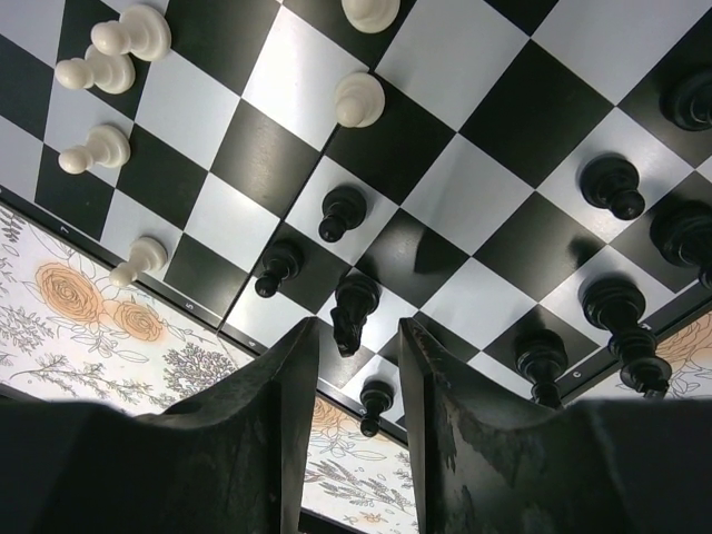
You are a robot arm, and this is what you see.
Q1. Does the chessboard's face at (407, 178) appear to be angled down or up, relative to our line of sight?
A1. down

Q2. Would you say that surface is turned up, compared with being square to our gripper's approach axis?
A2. yep

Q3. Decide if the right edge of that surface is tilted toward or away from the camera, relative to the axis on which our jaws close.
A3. toward

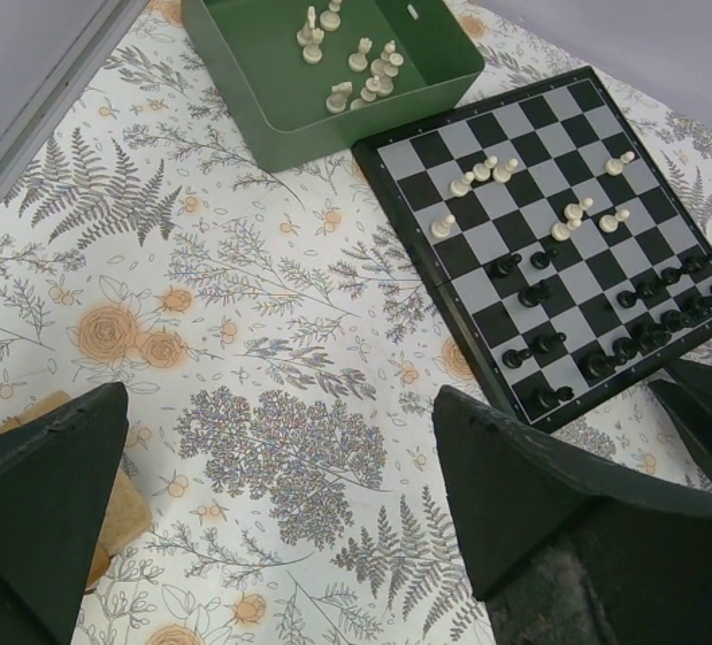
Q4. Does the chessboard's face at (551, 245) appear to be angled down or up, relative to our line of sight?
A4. up

